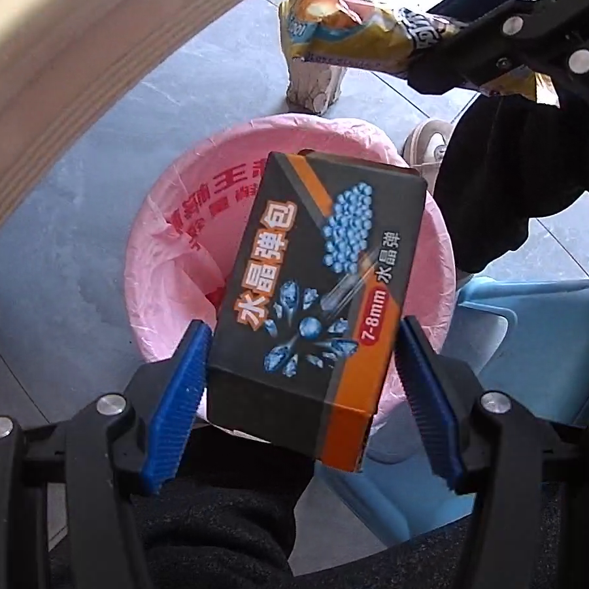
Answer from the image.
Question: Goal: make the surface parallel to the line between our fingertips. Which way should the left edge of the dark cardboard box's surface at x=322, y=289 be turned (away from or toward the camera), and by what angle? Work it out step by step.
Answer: Normal (right, down, forward): x=-0.22, y=-0.16, z=-0.96
Line between the fingertips: x=1.00, y=0.01, z=-0.02
Result: Turn it 12 degrees toward the camera

